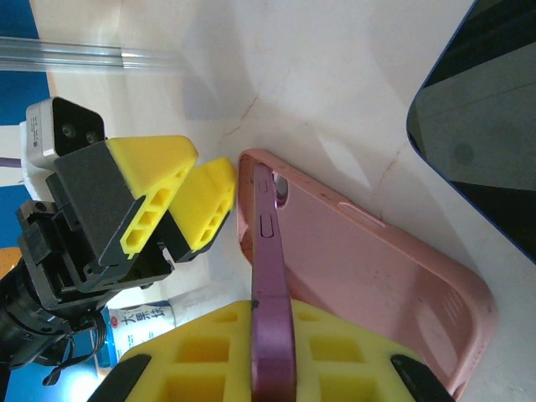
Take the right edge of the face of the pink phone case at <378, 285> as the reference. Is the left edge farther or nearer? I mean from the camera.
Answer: Farther
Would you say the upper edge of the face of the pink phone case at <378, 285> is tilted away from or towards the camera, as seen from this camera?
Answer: Towards
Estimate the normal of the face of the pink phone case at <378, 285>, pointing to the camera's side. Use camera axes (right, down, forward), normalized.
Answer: [-0.85, 0.17, -0.50]
